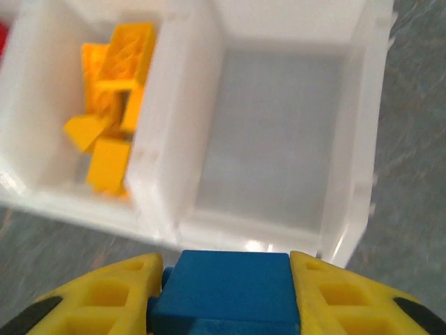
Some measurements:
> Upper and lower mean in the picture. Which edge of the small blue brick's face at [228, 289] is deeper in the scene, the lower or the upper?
Upper
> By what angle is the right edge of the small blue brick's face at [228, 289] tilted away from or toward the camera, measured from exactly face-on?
Toward by 1 degree
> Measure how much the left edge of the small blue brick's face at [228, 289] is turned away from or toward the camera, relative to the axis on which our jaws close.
Away by 1 degree
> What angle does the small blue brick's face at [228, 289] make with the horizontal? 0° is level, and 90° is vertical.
65 degrees
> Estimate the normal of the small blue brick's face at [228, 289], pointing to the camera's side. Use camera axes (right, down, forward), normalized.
(-0.01, -0.96, -0.28)
